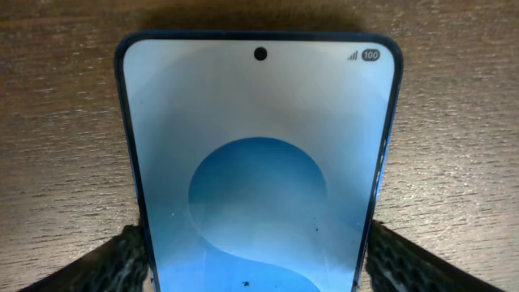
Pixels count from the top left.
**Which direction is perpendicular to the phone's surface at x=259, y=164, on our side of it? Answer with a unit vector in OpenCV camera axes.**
x=0.03, y=0.35, z=-0.93

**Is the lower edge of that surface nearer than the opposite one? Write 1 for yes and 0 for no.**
0

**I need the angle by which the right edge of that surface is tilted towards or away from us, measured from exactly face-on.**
away by 2°

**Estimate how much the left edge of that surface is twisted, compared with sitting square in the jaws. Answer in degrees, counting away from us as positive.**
-2

